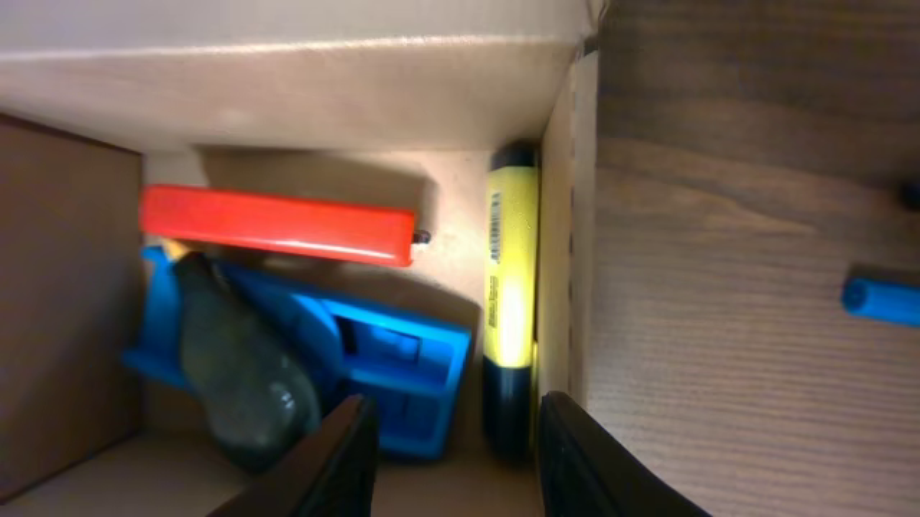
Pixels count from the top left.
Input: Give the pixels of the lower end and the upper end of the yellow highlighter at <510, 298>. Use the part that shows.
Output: <503, 459> and <517, 145>
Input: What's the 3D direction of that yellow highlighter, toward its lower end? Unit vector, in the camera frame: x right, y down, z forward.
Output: (-0.04, 1.00, 0.03)
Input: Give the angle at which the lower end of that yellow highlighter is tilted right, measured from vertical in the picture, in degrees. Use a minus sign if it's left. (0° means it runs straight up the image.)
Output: -2
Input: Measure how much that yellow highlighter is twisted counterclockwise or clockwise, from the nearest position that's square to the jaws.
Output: 2° clockwise
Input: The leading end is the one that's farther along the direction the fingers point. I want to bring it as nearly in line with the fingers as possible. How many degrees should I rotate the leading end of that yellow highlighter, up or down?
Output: turn it 67° down
